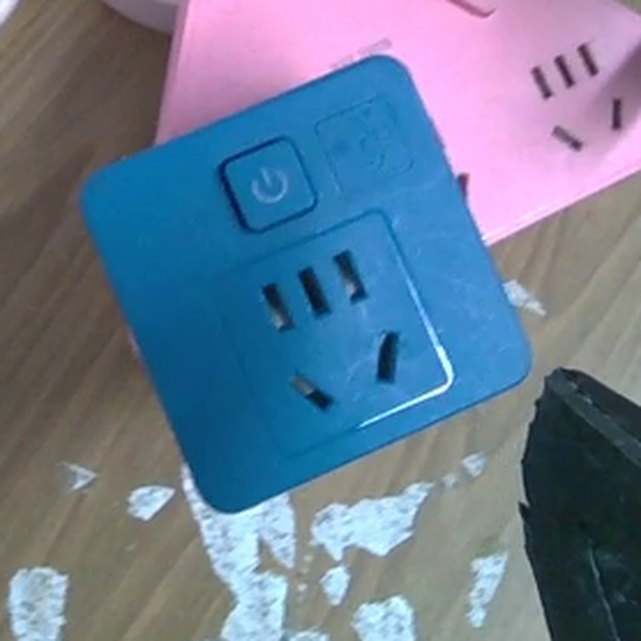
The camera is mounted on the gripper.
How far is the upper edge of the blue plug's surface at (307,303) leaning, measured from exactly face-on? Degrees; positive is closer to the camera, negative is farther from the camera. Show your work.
Normal (right, down, forward): [0.20, 0.13, -0.97]
Result: 7
